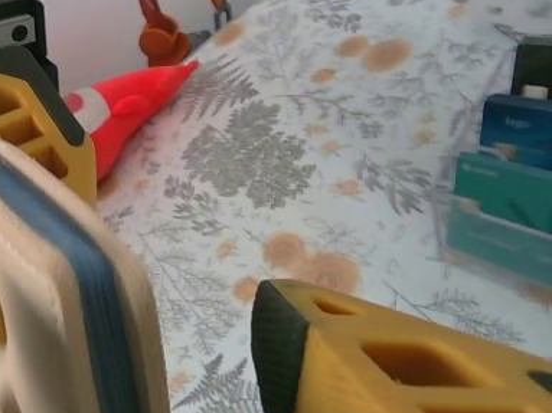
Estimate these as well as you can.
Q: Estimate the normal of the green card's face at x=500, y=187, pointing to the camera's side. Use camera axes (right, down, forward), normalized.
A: [-0.64, 0.10, -0.76]
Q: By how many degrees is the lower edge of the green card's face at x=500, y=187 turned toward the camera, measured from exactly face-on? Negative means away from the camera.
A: -5
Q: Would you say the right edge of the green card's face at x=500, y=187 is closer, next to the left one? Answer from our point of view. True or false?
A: True.
